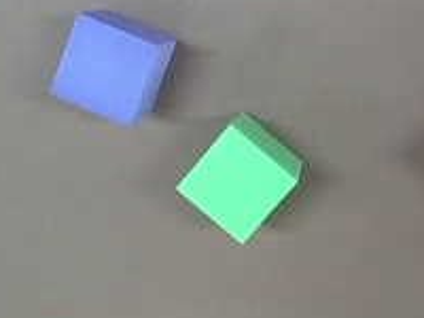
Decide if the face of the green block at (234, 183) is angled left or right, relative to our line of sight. left
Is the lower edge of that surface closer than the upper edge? no
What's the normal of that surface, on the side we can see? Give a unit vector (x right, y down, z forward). [-0.17, 0.20, -0.96]
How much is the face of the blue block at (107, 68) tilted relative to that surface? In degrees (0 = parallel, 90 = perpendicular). 0 degrees
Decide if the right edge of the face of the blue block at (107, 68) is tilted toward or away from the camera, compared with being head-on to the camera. toward
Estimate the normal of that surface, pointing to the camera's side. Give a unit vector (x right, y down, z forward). [-0.16, 0.20, -0.97]
